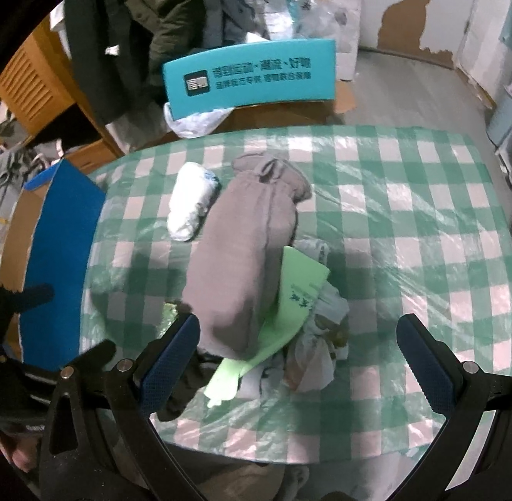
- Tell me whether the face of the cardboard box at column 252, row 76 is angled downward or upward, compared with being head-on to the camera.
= Down.
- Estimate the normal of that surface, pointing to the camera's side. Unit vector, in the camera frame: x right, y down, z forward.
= [-0.05, 0.78, -0.63]
